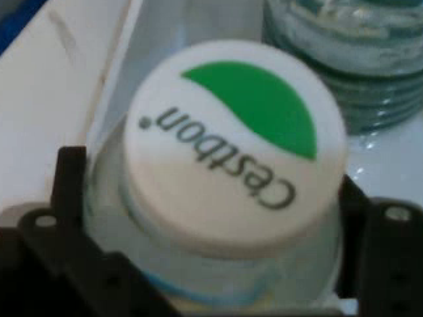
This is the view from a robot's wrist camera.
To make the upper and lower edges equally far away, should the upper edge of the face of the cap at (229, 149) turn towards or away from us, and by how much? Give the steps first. Normal (right, down, forward): x=0.04, y=-0.44, z=-0.89
Result: turn it towards us by 27°
